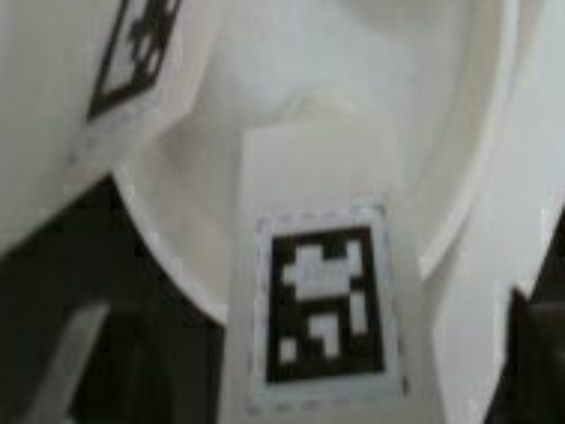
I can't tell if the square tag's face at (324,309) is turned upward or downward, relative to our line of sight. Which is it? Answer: Upward.
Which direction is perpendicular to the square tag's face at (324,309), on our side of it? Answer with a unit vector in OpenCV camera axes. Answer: [-0.10, -0.75, -0.66]
